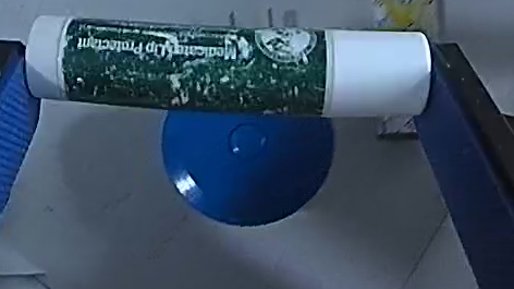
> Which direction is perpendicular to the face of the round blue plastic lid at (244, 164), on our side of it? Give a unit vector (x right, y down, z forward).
(-0.06, -0.08, -0.99)
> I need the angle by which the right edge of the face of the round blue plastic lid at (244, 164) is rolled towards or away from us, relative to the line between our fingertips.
towards us by 6°
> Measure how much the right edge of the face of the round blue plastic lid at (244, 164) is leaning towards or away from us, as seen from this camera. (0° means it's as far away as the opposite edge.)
towards us by 4°
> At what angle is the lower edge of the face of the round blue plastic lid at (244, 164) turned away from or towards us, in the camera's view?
towards us by 3°
